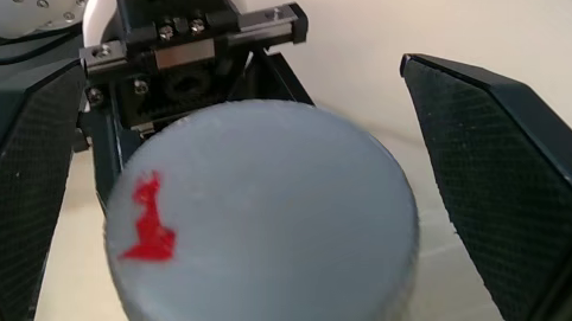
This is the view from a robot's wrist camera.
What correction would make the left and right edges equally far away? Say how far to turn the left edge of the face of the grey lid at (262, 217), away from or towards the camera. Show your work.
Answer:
Normal (right, down, forward): x=0.00, y=-0.57, z=-0.82
Result: turn it 2 deg towards the camera
